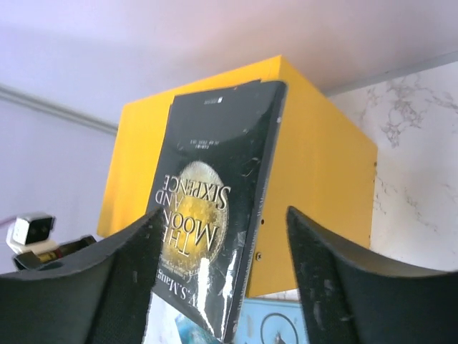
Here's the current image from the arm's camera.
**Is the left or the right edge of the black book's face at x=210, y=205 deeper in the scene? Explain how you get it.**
Normal (right, down, forward): [-0.66, -0.22, -0.71]
Result: Left.

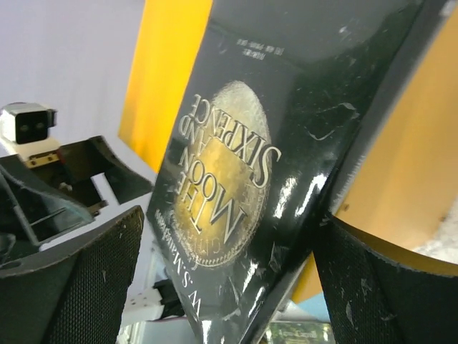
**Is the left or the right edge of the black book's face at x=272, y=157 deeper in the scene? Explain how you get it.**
Normal (right, down, forward): [-0.74, -0.08, -0.67]
Result: Left.

